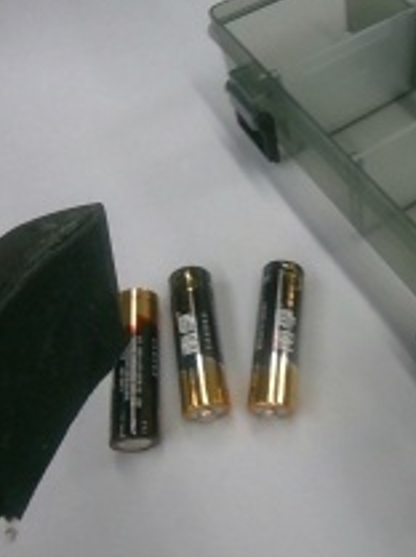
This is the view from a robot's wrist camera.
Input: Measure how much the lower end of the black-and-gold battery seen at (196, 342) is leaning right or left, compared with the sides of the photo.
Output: 7 degrees right
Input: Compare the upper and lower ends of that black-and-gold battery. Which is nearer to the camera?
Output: Lower
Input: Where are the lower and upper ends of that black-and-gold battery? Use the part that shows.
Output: (206, 420) and (188, 267)
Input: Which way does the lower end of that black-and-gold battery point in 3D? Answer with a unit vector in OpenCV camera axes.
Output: [0.12, 0.85, -0.52]
